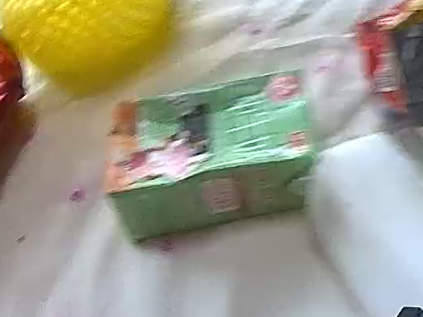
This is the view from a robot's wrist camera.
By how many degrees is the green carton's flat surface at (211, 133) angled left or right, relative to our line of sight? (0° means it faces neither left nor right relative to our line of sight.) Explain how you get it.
Normal (right, down, forward): (-0.20, -0.62, -0.76)
Result: left by 15 deg
